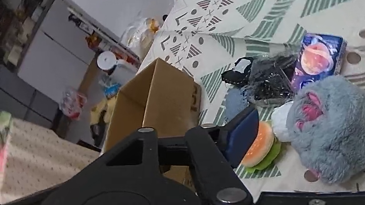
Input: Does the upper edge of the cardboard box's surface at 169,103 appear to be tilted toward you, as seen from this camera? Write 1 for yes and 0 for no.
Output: 0
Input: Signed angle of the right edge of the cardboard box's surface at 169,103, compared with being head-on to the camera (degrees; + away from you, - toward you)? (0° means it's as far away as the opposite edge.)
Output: 35
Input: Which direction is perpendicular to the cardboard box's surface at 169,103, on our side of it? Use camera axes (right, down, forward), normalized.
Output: [0.56, -0.39, -0.73]
